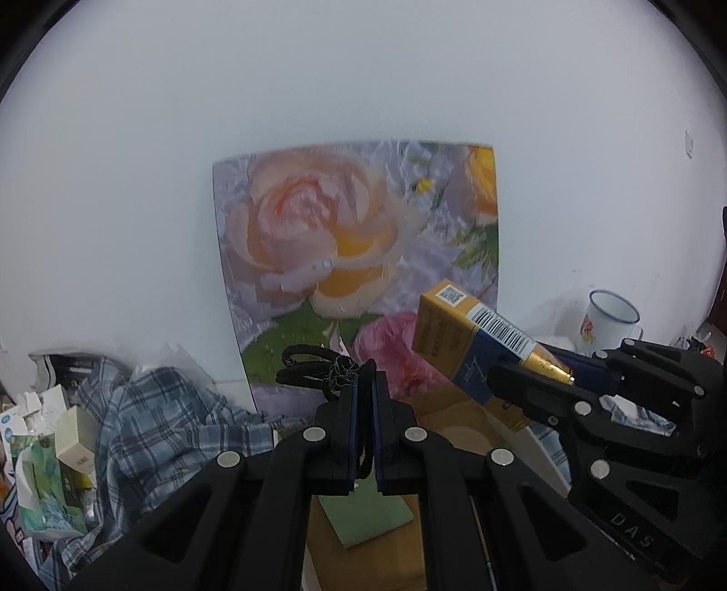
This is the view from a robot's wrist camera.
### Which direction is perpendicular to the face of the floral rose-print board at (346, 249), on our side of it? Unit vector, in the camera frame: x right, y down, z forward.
(0.09, 0.23, -0.97)

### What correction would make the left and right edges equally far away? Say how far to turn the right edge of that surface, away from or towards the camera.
turn it towards the camera by 2°

